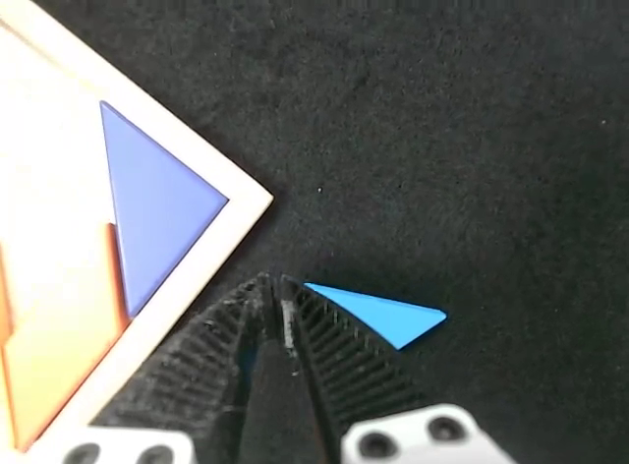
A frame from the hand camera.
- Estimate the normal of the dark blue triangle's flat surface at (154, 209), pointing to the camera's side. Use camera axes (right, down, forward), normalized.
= x=0.08, y=0.04, z=-1.00
